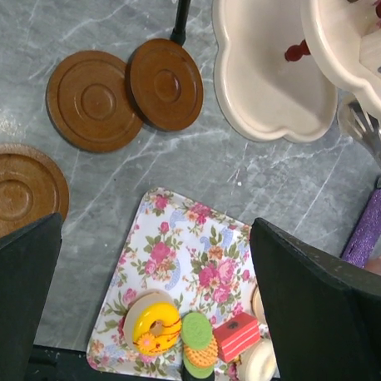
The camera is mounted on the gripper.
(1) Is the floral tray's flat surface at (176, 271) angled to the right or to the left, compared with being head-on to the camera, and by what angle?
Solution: 31 degrees right
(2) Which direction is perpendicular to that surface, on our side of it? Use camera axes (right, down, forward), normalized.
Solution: x=0.54, y=0.03, z=-0.84
